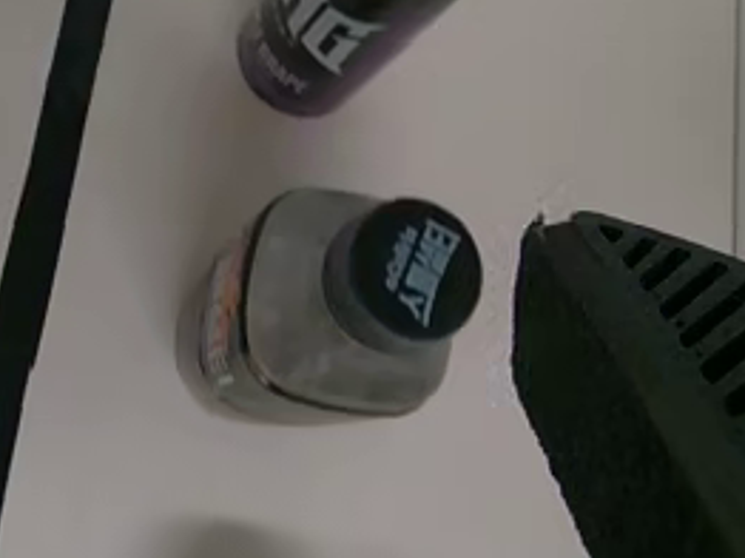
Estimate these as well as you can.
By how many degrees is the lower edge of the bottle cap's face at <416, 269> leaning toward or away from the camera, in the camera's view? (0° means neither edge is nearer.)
13 deg toward the camera
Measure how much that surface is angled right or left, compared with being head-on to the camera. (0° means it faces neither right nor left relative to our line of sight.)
24 deg right
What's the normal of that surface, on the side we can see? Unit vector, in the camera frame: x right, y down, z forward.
(0.36, -0.20, -0.91)
